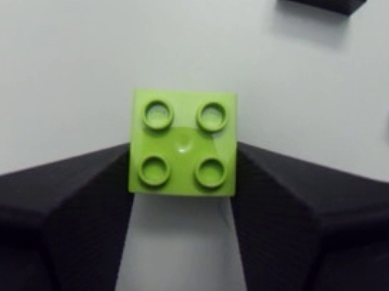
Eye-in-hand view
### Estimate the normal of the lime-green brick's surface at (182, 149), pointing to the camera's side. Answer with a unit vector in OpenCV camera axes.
x=0.03, y=-0.10, z=-0.99

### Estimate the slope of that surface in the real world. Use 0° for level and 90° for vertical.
15 deg

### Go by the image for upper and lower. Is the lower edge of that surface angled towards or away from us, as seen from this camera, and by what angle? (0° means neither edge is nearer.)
5 deg towards

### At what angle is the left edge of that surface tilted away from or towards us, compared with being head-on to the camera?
0 deg

